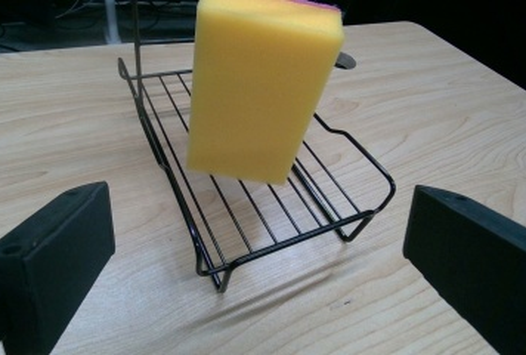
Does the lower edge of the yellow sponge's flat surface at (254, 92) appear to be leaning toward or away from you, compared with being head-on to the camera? away
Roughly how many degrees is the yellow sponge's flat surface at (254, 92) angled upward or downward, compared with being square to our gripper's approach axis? 27 degrees down
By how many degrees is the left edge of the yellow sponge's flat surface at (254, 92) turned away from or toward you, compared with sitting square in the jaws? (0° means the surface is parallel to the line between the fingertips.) 2 degrees away
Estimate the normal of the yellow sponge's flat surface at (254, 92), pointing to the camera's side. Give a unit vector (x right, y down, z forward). (0.04, 0.72, -0.70)
